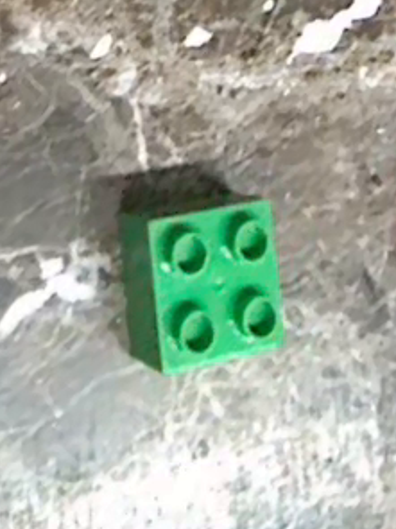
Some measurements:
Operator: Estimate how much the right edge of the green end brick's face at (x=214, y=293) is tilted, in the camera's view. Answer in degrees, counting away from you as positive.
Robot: 23
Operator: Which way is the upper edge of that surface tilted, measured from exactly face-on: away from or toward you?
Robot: toward
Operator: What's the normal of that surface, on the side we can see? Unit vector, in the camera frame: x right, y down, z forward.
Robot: (0.38, 0.14, -0.91)
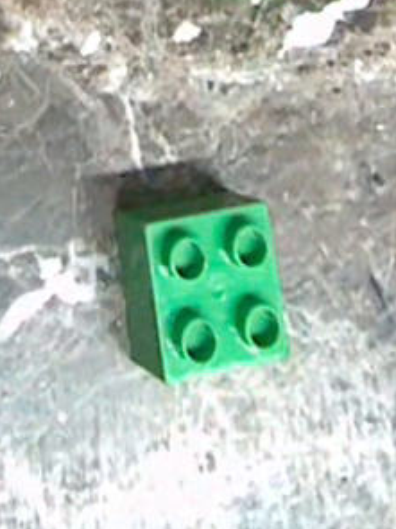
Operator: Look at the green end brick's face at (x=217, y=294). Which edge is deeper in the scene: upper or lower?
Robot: lower
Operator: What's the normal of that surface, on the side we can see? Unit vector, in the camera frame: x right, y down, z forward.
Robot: (0.41, 0.14, -0.90)
